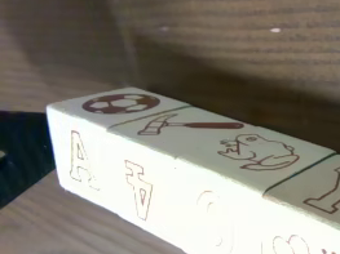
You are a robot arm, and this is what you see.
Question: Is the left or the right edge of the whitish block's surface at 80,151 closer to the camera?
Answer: Right.

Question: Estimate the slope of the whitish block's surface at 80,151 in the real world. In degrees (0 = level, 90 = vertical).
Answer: 4 degrees.

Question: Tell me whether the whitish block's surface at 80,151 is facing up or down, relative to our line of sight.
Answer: Down.

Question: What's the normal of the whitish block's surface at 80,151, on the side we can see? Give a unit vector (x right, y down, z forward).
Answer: (-0.80, 0.25, -0.55)

